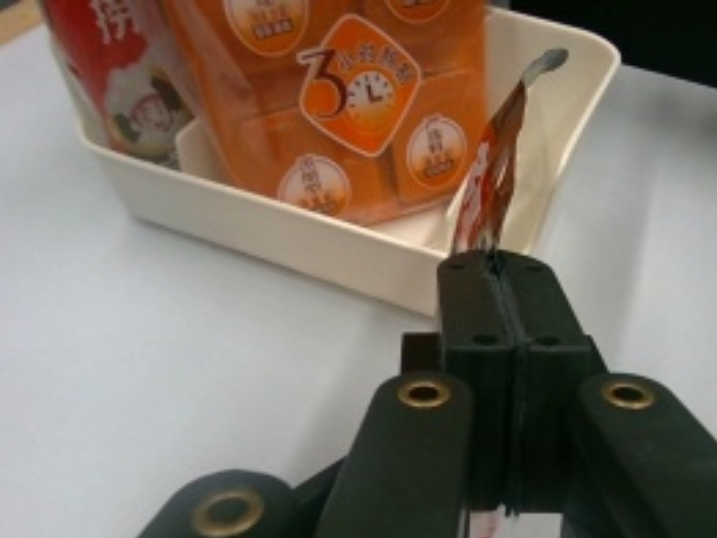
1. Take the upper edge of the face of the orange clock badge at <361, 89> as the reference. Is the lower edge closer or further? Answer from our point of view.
further
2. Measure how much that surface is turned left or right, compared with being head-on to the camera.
right by 23 deg
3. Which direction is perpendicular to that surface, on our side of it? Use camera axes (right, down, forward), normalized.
[0.39, 0.38, -0.84]
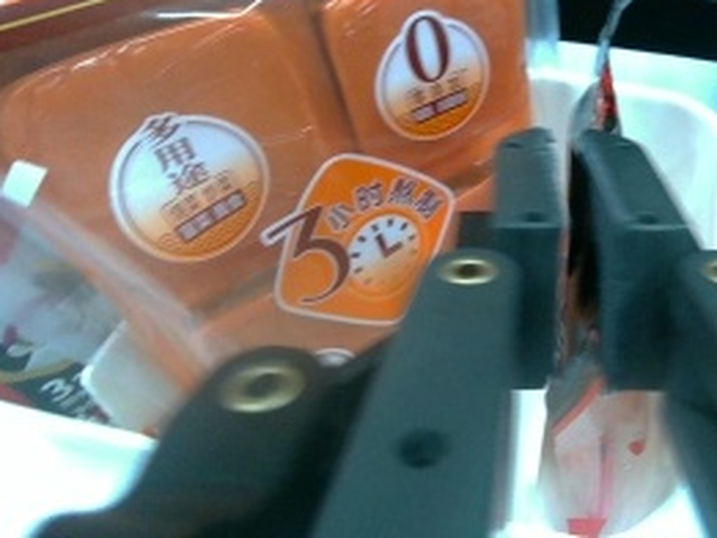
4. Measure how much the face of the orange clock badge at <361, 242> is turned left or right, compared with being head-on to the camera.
right by 25 deg
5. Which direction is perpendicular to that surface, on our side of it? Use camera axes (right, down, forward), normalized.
[0.40, 0.42, -0.82]
